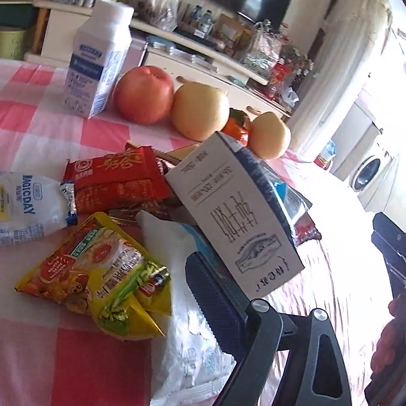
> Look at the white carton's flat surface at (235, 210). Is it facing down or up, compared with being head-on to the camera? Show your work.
Normal (right, down, forward): (-0.10, 0.15, -0.98)
Result: Down
